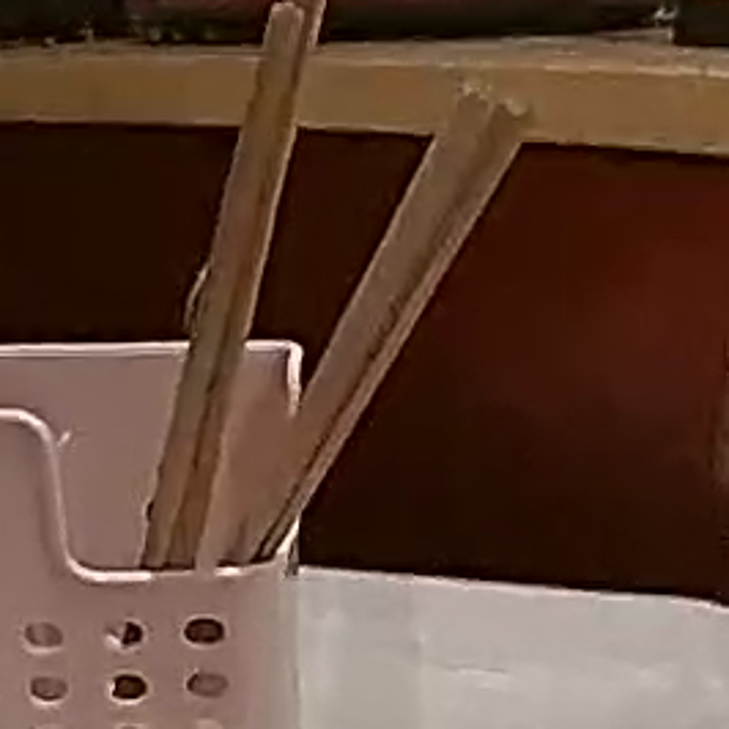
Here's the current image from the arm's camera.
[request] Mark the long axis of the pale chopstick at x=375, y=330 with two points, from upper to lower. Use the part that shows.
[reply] x=494, y=96 and x=254, y=564
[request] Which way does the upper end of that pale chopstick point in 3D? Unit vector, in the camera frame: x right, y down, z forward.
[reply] x=0.38, y=-0.72, z=-0.58
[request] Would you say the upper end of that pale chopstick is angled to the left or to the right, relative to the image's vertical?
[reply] To the right.
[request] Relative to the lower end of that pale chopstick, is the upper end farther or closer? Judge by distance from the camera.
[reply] Closer.
